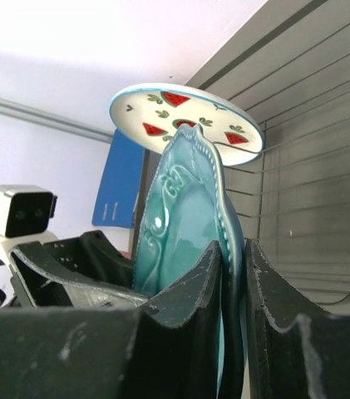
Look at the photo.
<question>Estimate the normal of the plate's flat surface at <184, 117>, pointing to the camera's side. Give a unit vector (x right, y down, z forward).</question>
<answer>x=-0.22, y=0.94, z=-0.25</answer>
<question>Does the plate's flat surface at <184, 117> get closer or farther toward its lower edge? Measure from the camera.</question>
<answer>farther</answer>
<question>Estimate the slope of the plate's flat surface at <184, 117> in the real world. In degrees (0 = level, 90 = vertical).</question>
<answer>82 deg</answer>
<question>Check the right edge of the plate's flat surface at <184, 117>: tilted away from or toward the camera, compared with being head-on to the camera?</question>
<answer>toward the camera</answer>
